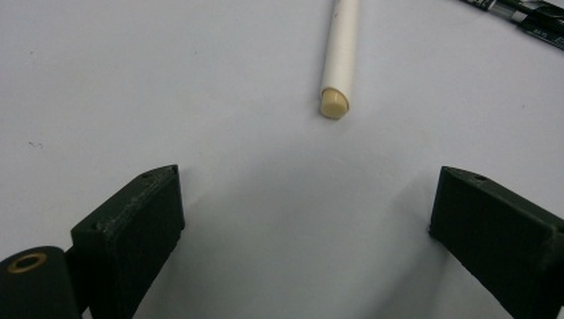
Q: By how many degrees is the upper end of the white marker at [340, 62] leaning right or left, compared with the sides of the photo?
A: right by 8 deg
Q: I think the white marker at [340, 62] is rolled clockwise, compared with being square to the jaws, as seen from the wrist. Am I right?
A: yep
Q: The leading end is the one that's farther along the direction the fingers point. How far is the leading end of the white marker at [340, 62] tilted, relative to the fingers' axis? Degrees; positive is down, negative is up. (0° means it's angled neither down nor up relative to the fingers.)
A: -45
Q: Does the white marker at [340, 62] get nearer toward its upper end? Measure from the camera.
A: nope
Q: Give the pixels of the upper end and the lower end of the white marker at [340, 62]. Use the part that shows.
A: [348, 0] and [332, 118]
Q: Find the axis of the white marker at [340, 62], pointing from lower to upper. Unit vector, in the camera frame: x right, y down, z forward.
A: [0.19, -0.87, 0.45]
